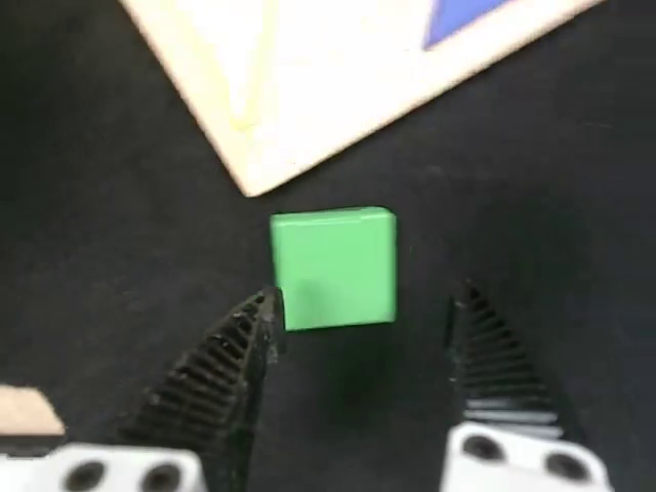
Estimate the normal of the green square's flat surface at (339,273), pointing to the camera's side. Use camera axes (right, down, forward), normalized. [0.20, 0.24, -0.95]
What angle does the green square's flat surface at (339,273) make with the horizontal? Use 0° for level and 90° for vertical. 4 degrees
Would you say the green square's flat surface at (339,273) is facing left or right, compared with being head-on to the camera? Right
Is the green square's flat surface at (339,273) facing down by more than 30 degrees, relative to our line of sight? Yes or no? No
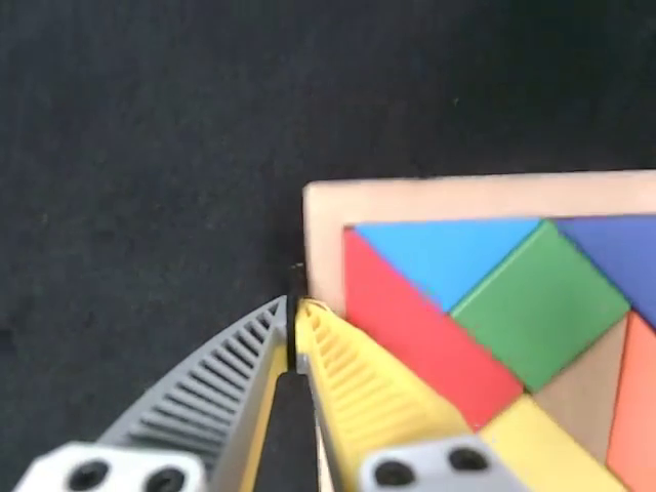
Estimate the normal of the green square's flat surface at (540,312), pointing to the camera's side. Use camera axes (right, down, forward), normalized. [0.04, 0.27, -0.96]
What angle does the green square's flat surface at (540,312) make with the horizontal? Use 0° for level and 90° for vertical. 1 degree
